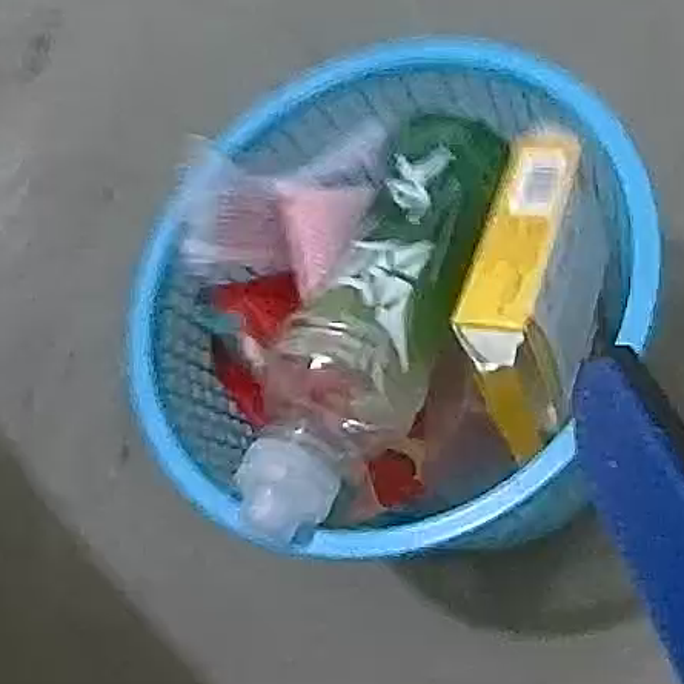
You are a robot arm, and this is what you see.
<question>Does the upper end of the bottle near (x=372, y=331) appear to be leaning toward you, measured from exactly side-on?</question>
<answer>no</answer>
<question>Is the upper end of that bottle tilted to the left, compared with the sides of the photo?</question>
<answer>no</answer>
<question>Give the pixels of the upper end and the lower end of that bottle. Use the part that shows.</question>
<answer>(x=470, y=119) and (x=267, y=539)</answer>
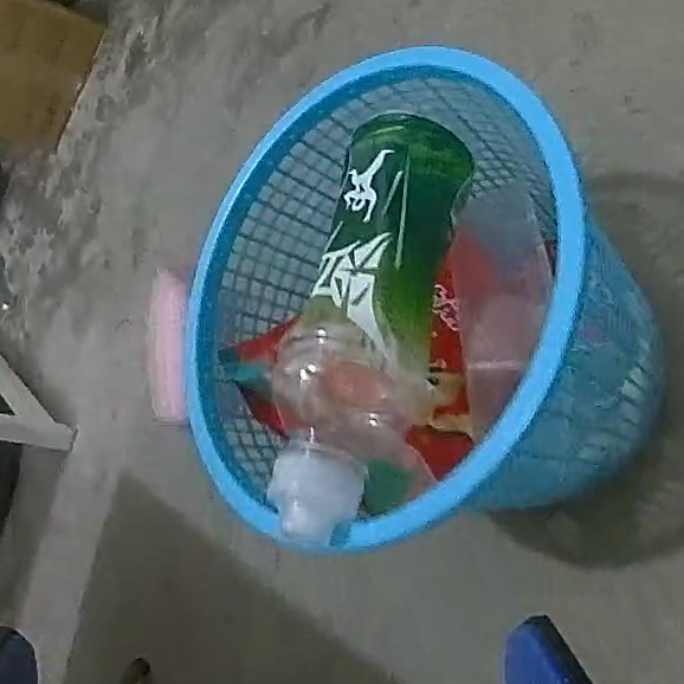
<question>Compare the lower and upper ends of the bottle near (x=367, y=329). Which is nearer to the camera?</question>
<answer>lower</answer>
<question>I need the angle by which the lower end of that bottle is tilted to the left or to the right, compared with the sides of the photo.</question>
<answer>left by 15 degrees</answer>
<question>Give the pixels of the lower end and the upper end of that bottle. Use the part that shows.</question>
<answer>(x=306, y=542) and (x=423, y=117)</answer>
